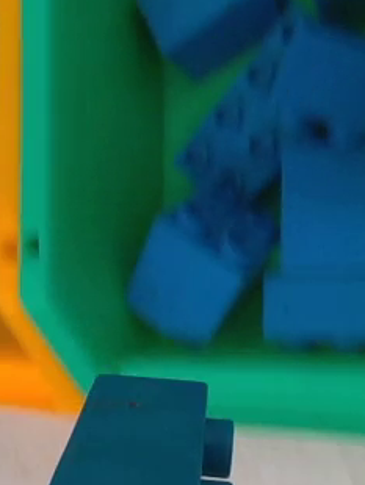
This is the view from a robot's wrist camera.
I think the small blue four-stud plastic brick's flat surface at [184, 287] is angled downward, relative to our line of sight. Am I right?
yes
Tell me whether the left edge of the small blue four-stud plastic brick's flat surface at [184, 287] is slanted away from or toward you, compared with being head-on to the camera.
away
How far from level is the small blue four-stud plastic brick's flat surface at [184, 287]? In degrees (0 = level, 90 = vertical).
22 degrees
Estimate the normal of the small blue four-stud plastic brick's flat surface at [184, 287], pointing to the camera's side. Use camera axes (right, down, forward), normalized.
x=-0.41, y=0.25, z=-0.87
